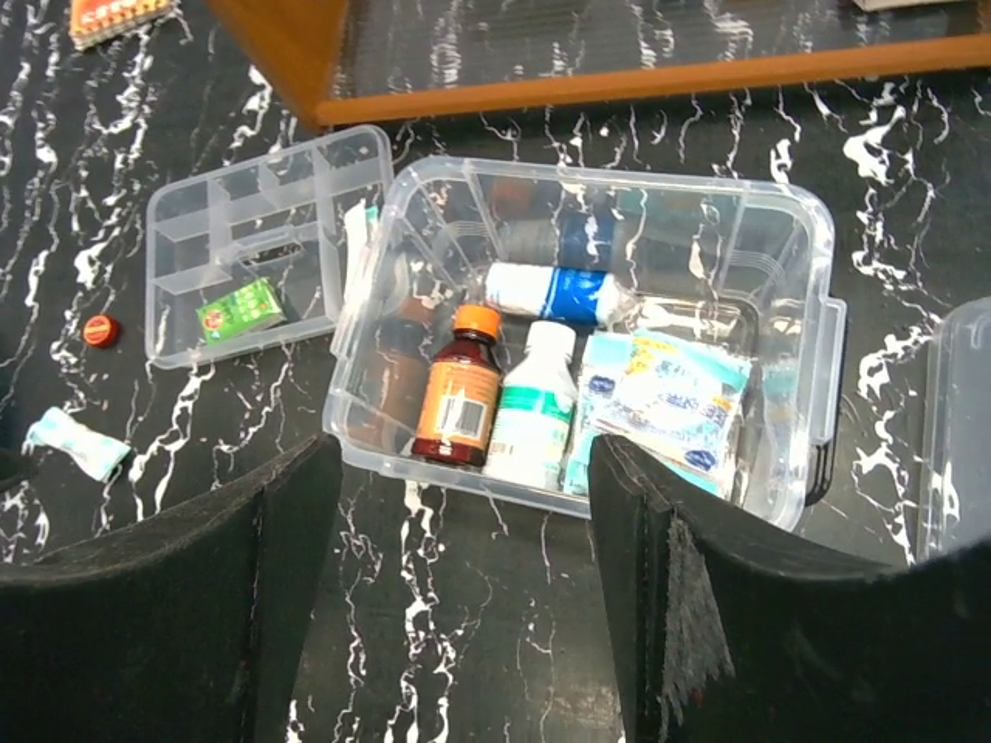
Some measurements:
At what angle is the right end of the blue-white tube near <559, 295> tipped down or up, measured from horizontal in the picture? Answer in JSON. {"direction": "down", "degrees": 9}
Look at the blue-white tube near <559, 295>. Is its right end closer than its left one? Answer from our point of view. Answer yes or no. Yes
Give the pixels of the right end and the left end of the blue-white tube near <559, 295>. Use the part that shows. <634, 307> and <485, 284>
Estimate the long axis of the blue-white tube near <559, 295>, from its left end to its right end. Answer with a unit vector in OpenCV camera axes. (0.94, 0.18, -0.28)
